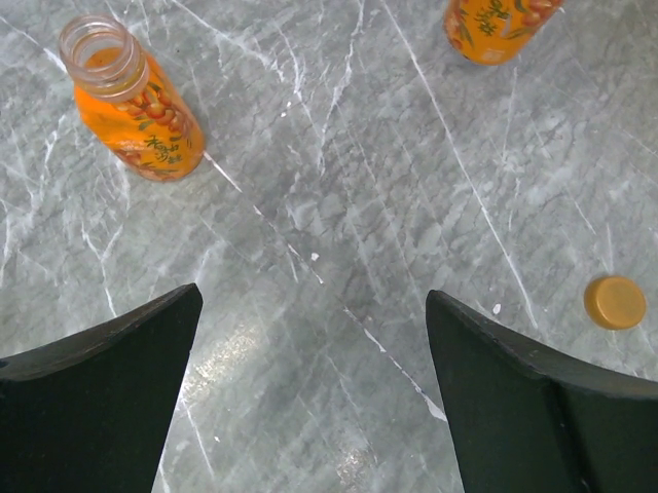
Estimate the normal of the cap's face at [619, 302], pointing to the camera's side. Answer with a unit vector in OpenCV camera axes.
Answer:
[0.02, -0.22, -0.97]
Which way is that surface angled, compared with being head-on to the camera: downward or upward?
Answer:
up
